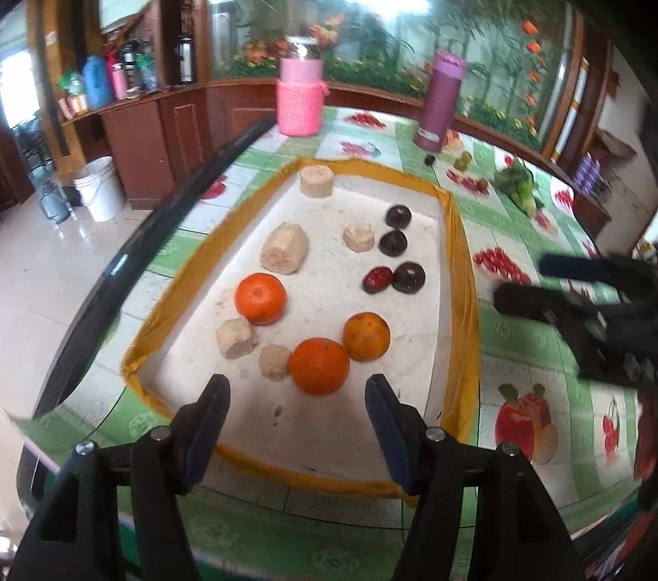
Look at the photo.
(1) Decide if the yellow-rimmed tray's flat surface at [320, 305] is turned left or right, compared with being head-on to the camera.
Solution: right
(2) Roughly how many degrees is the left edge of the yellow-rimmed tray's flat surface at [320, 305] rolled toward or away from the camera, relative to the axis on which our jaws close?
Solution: 2 deg toward
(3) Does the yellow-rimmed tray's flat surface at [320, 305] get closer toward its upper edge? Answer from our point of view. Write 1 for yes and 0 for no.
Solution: 0
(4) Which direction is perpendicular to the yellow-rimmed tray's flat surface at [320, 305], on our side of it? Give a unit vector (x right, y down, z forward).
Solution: x=0.14, y=-0.62, z=-0.77
